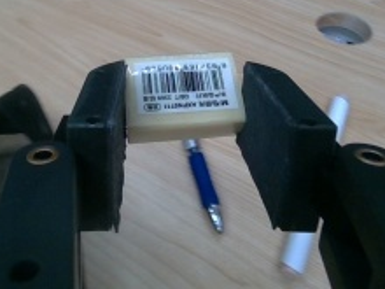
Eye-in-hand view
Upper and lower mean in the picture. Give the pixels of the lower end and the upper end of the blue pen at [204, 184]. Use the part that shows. [220, 232] and [190, 139]
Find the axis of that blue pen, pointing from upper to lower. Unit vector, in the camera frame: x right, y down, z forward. (0.26, 0.81, -0.52)
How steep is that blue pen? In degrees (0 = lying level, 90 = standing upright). 2°.
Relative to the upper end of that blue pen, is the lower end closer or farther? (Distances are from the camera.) Closer.
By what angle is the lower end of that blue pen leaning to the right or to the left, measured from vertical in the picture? To the right by 18°.
